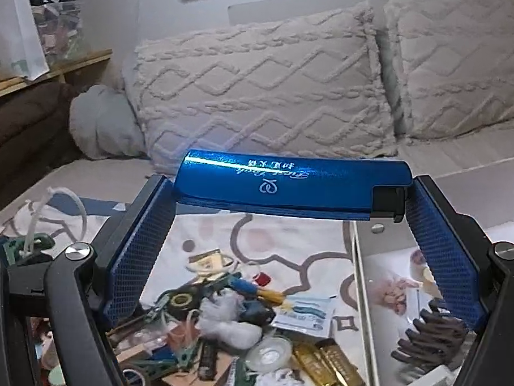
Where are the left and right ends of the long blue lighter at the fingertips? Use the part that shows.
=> (173,176) and (415,193)
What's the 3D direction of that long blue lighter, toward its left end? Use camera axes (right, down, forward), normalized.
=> [-0.98, -0.09, 0.20]
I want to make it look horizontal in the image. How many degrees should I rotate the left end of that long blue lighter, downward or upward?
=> Turn it 4° down.
